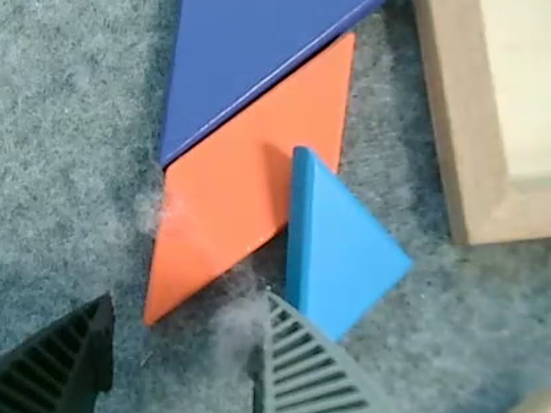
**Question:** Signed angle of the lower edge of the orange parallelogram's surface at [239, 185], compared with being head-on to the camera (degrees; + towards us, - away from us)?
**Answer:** 7

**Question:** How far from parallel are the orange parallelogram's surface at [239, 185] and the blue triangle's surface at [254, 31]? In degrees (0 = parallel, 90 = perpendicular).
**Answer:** 3 deg.

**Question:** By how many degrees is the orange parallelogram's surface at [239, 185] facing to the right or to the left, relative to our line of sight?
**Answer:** 2 deg to the right.

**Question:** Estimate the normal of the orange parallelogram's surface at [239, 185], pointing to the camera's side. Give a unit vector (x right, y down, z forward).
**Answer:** [0.09, -0.09, -0.99]

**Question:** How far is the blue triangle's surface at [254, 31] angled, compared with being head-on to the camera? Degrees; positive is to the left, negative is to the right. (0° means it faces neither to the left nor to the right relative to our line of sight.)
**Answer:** 0

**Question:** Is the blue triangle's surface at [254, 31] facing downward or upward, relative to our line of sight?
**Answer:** Upward.

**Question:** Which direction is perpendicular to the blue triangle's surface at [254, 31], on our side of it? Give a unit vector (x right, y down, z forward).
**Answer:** [0.05, -0.13, -0.99]

